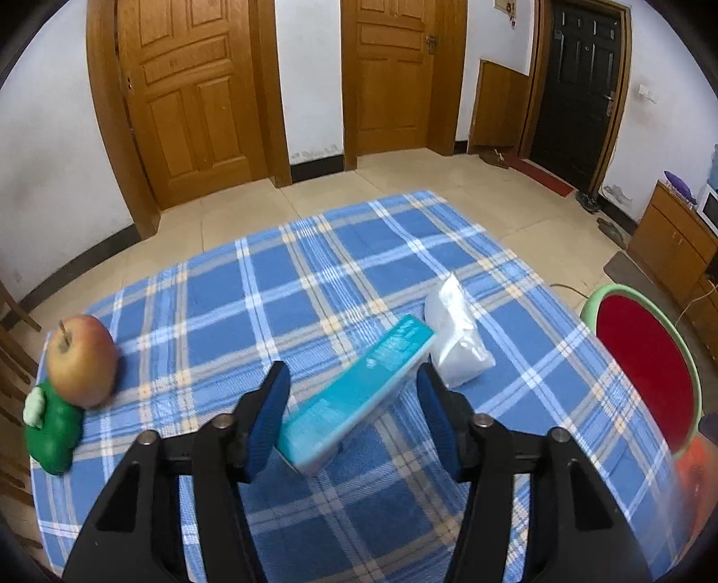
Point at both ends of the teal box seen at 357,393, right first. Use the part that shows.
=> 428,325 and 281,457
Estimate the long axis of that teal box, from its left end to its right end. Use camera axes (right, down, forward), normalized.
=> (0.70, -0.52, 0.49)
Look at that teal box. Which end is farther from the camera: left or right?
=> The right end
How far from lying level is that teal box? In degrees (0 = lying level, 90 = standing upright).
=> 0°
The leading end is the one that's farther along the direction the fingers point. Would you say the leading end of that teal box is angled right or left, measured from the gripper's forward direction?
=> Right
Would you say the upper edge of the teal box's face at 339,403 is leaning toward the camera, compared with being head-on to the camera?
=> No
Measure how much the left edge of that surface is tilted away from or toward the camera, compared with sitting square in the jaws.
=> 0°
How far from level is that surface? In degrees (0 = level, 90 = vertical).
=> 1°
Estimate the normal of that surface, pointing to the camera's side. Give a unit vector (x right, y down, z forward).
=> (0.02, -0.68, -0.73)
